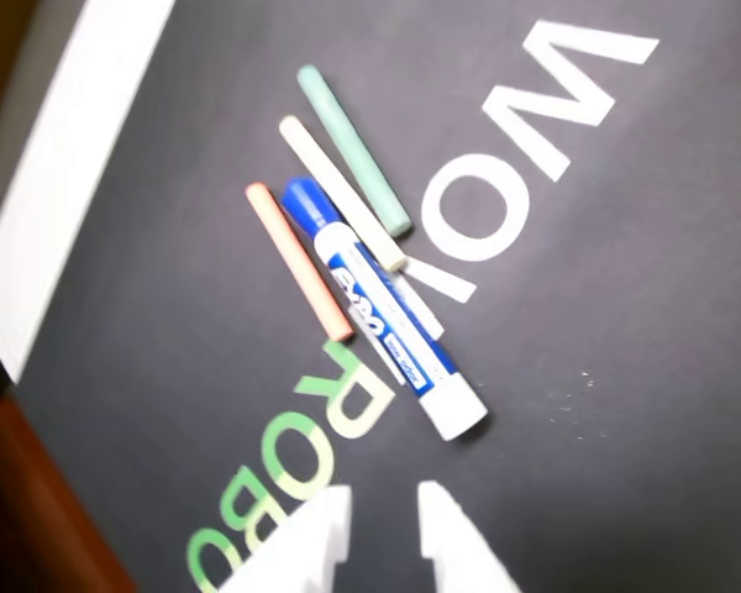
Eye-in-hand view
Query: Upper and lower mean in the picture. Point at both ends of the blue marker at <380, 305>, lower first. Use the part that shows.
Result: <469, 428> and <289, 181>
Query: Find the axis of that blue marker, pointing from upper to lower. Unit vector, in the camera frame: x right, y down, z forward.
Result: (0.56, 0.77, -0.31)
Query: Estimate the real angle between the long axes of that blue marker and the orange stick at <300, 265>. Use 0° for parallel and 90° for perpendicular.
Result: 5°
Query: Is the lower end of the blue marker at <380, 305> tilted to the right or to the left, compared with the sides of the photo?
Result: Right
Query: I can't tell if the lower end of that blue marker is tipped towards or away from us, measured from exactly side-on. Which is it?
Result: Towards
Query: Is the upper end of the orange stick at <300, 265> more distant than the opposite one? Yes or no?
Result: Yes
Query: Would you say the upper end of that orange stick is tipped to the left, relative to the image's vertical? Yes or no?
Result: Yes
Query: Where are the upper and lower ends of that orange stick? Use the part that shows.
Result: <252, 184> and <344, 339>
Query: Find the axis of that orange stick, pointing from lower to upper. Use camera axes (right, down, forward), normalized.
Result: (-0.51, -0.82, 0.25)
